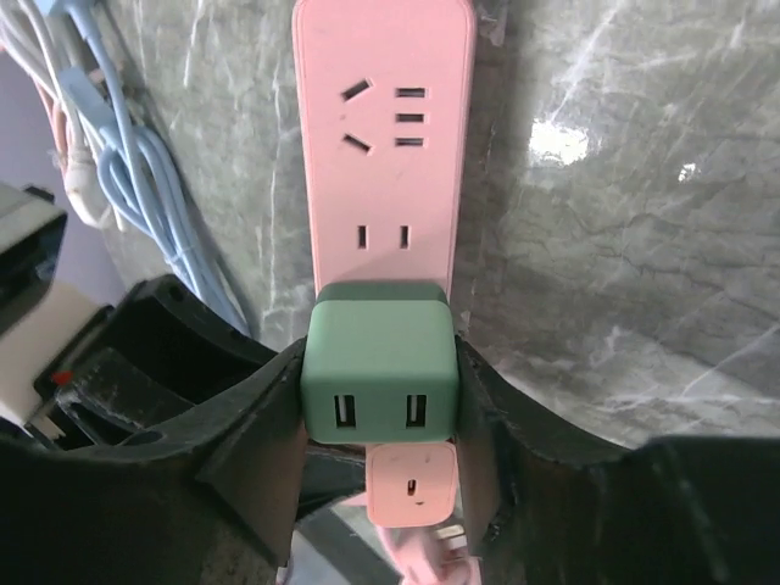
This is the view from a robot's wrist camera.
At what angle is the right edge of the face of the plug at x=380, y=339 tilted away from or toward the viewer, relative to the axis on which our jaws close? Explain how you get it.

Normal (right, down, forward): [-0.02, -0.74, -0.67]
Line between the fingertips: [1.00, 0.00, -0.03]
Result: 0°

